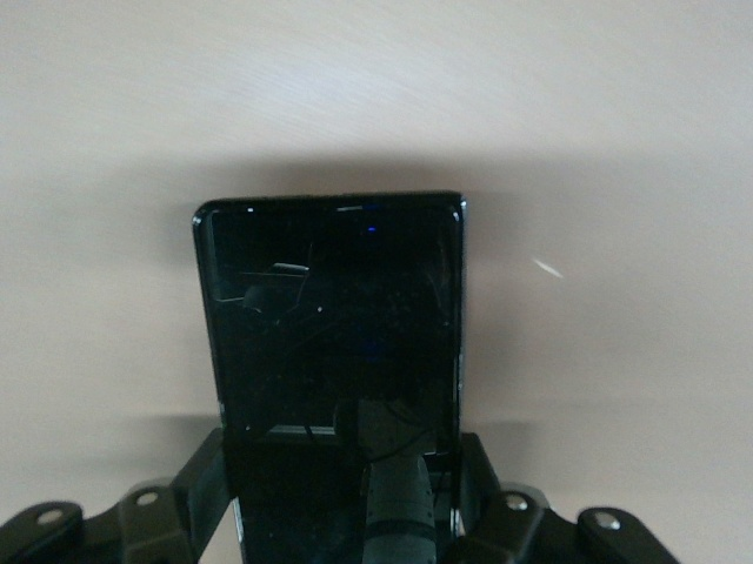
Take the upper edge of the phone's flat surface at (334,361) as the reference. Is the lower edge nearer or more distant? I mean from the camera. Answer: More distant
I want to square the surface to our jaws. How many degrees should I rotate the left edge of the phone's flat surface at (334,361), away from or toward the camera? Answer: Turn it toward the camera by 3 deg
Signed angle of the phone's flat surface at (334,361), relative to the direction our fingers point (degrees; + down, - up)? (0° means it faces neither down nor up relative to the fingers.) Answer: 9
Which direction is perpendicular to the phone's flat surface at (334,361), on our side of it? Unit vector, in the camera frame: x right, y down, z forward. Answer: (-0.05, 0.27, -0.96)
